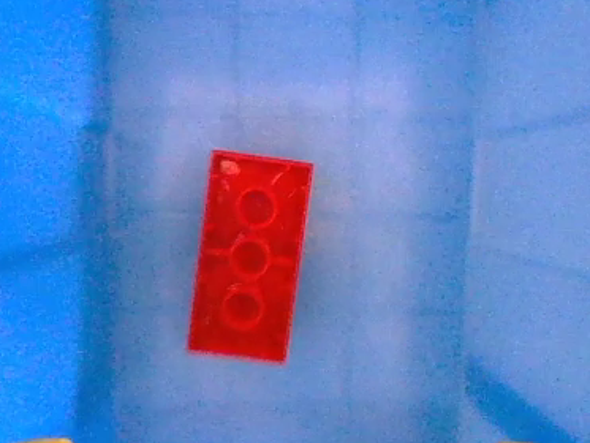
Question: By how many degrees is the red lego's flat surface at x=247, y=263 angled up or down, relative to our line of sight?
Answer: down by 6°

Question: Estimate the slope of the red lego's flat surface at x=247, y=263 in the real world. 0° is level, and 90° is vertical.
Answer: 1°

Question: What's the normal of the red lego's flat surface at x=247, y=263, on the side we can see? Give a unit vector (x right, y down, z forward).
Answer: [0.06, 0.04, -1.00]

